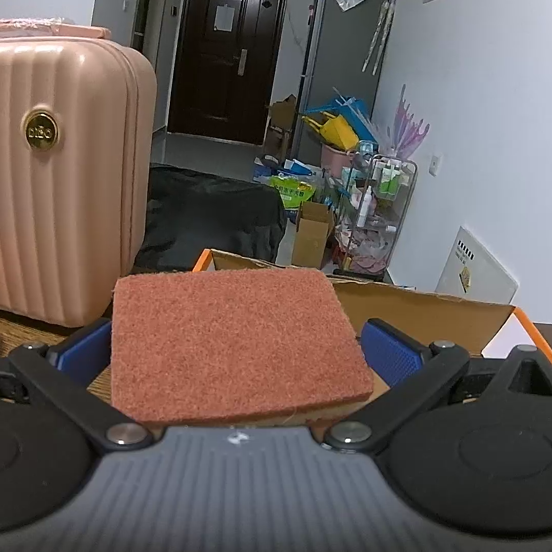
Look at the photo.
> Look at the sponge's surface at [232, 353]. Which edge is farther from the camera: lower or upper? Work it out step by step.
Normal (right, down, forward): [0.17, -0.76, -0.63]
Result: the upper edge
